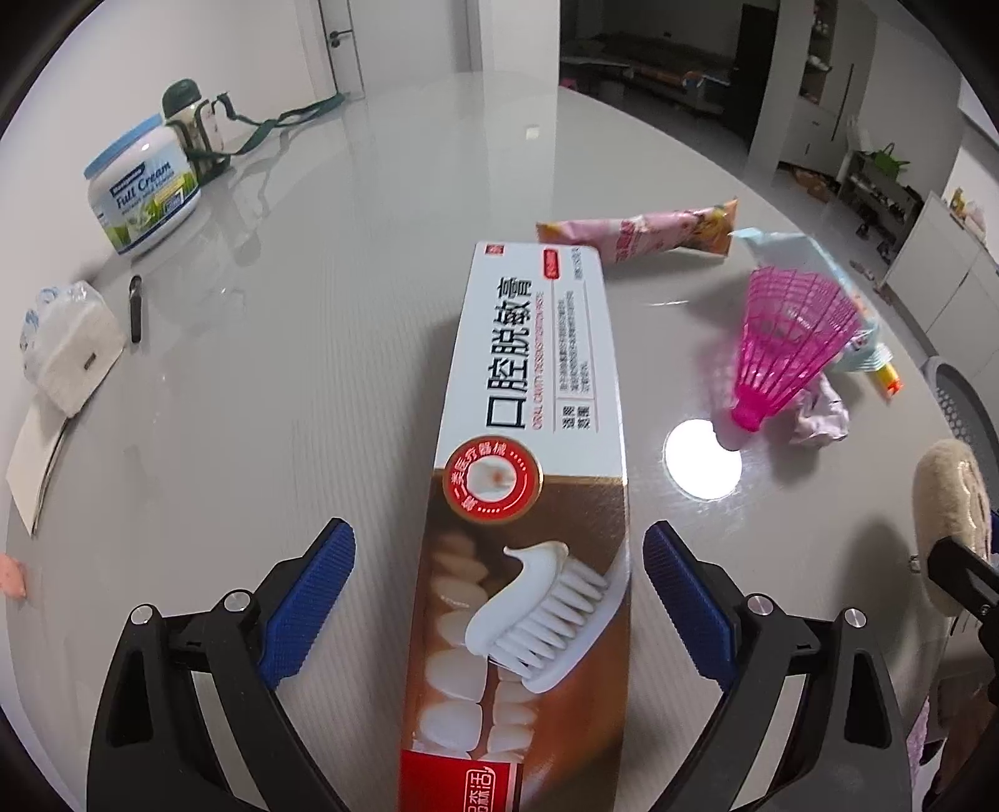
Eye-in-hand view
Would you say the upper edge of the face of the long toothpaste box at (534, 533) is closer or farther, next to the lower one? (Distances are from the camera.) farther
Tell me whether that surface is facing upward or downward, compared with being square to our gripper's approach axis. upward
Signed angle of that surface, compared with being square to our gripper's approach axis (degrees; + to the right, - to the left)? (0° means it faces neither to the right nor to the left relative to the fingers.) -2
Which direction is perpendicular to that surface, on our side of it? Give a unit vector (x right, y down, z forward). [-0.01, -0.52, -0.85]
